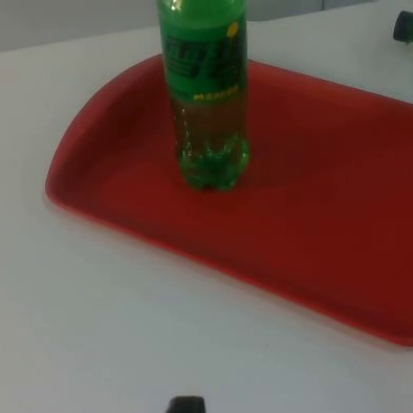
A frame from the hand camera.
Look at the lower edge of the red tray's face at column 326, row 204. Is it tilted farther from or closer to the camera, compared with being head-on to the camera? Closer.
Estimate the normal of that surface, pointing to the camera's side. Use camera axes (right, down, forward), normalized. (-0.05, -0.70, -0.71)
